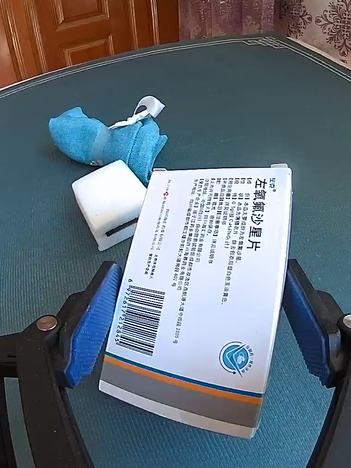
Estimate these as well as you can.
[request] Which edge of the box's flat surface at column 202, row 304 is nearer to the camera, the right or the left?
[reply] Right.
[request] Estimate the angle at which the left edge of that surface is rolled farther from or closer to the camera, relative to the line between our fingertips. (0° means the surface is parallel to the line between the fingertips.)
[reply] Farther by 20 degrees.
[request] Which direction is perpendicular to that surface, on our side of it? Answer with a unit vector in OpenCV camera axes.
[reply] [-0.41, -0.34, -0.85]
